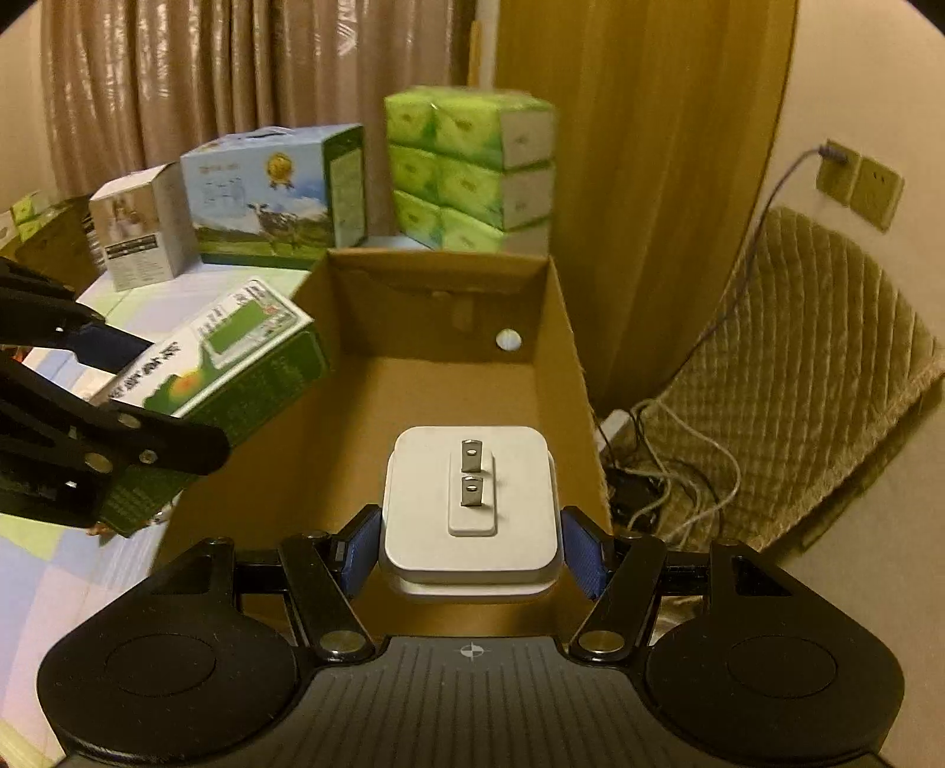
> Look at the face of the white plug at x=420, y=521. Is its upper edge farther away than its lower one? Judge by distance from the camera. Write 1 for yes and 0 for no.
1
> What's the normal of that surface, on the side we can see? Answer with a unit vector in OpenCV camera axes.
x=0.02, y=-0.68, z=-0.73
